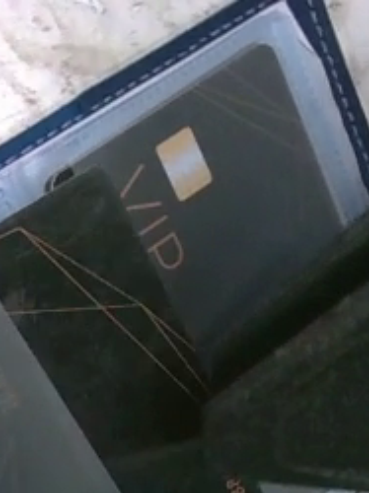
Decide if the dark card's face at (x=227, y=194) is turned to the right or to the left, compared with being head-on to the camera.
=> to the right
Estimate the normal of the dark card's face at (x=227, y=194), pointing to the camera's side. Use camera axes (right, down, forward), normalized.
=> (0.54, -0.13, -0.83)
